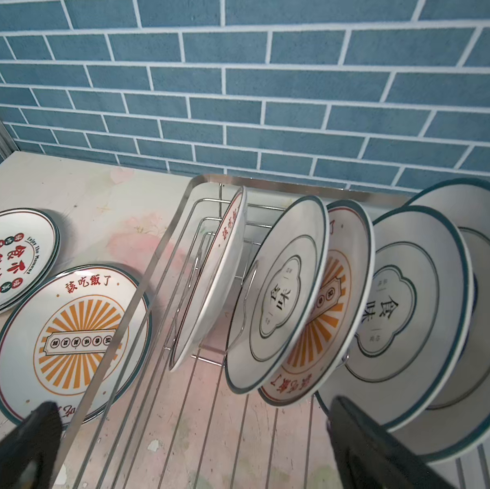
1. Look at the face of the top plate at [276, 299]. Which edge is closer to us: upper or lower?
the lower edge
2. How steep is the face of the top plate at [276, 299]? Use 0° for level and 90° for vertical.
65°
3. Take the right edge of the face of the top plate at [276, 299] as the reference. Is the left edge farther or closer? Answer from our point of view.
farther
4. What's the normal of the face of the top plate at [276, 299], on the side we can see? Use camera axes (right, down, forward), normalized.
[-0.88, -0.42, -0.24]
